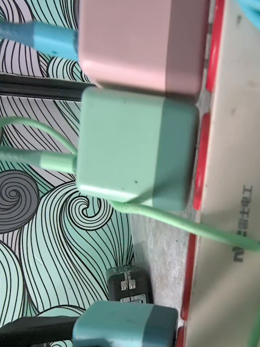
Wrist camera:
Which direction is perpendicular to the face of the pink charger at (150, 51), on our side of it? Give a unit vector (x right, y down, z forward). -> x=-0.17, y=0.28, z=-0.94
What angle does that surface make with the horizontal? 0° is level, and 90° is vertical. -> 70°
